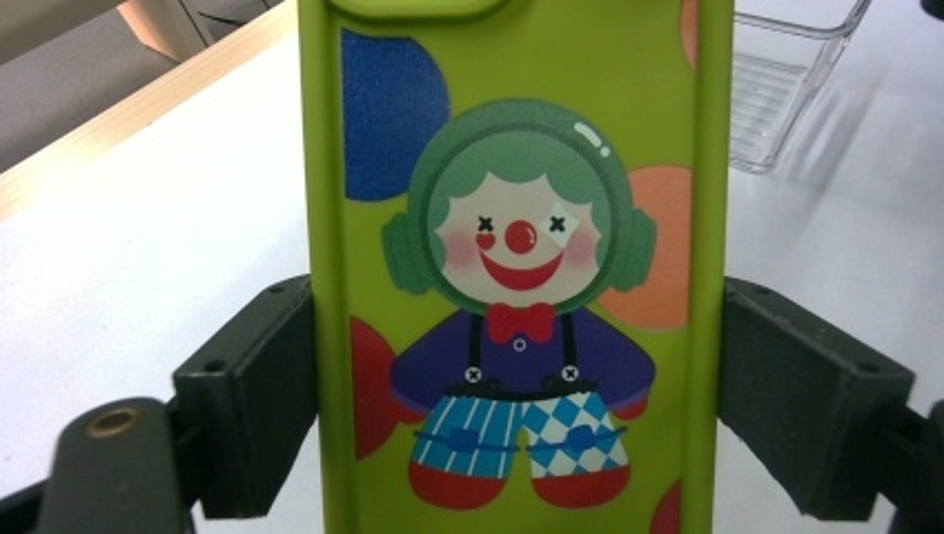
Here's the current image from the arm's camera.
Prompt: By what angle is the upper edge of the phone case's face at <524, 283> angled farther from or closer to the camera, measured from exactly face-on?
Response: Closer by 8°.

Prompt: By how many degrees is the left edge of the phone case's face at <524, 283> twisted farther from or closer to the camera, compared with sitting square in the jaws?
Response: Closer by 1°.

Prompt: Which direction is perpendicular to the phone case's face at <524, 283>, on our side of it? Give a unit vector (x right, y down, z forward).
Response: [0.01, 0.11, -0.99]

